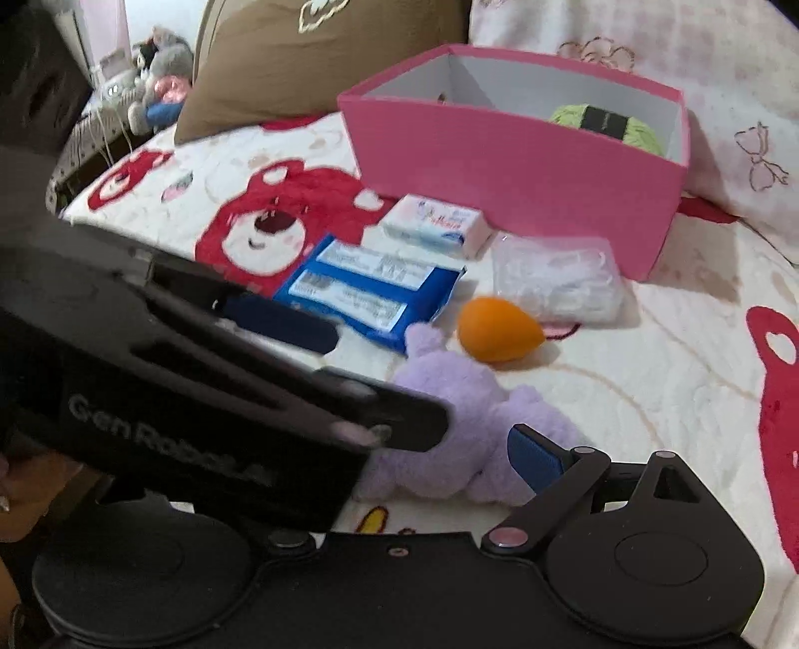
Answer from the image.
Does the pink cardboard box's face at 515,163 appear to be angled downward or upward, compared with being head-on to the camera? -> Down
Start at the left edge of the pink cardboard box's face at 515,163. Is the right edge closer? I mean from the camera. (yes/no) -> Yes
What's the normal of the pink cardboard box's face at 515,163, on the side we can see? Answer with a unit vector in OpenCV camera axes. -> [-0.56, 0.73, -0.38]
